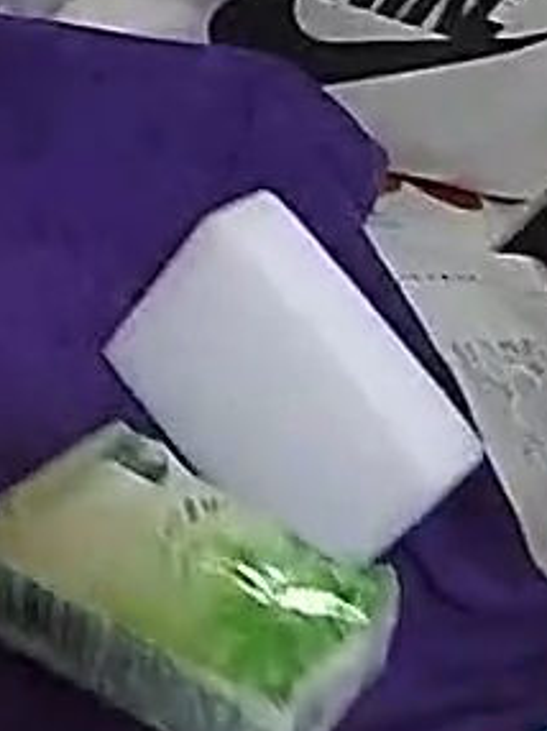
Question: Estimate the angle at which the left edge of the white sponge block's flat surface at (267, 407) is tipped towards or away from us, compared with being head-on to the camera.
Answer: Away by 31 degrees

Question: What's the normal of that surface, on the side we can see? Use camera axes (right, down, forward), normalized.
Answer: [-0.49, 0.24, -0.84]

